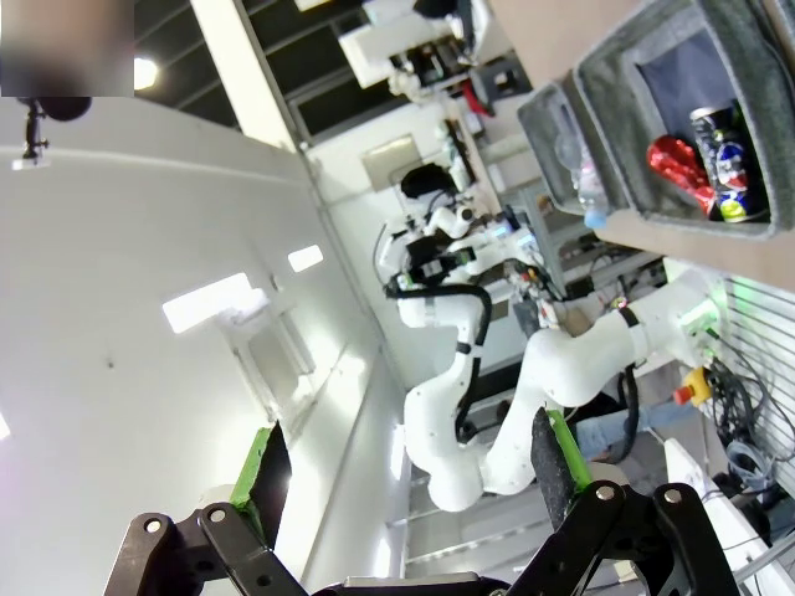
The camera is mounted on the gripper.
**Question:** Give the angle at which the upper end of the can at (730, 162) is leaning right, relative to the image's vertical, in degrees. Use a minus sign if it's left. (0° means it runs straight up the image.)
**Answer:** -18

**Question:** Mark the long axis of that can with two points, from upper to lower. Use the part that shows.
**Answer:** (709, 105) and (747, 220)

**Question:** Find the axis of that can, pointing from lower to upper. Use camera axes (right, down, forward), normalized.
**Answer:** [-0.31, -0.95, -0.04]

